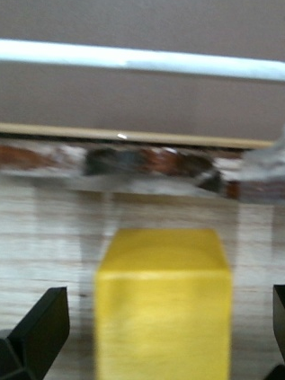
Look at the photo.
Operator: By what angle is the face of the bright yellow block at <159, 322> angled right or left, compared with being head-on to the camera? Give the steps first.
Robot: Normal (right, down, forward): x=-0.12, y=0.21, z=-0.97
Result: left by 4 deg
